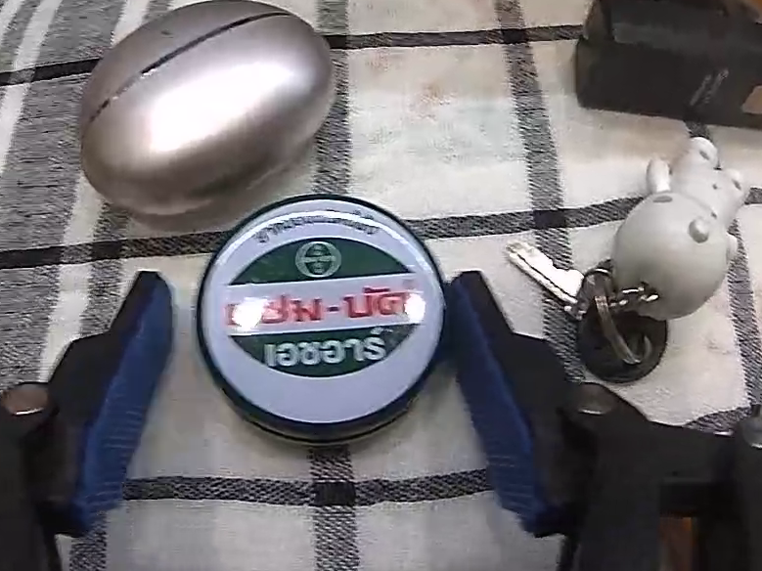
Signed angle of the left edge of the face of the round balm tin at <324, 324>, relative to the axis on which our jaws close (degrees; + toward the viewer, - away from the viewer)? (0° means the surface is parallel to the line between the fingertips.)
-3
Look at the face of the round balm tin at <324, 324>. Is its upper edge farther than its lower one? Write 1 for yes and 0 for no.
1
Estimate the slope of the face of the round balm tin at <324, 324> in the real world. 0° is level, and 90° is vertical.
1°
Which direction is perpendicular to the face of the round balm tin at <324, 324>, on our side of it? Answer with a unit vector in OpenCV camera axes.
[0.08, -0.29, -0.95]
